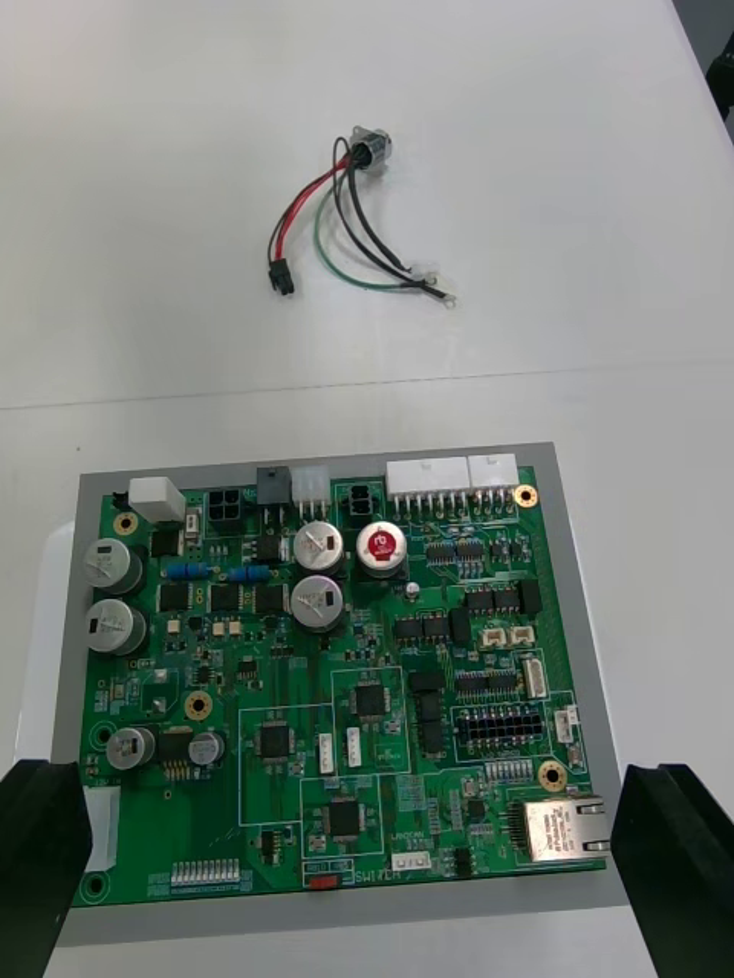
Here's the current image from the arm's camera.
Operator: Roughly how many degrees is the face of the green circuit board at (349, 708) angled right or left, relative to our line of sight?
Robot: 2° left
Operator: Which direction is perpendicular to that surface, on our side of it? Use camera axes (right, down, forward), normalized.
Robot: x=-0.01, y=-0.35, z=-0.94
